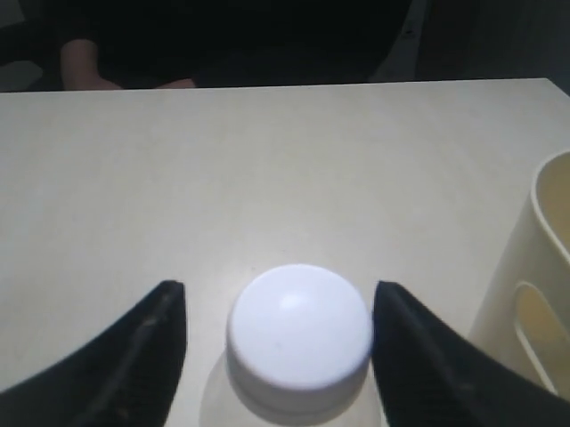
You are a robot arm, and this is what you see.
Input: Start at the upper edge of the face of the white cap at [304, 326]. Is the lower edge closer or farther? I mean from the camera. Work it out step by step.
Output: Normal (right, down, forward): [0.01, -0.71, -0.71]
Result: closer
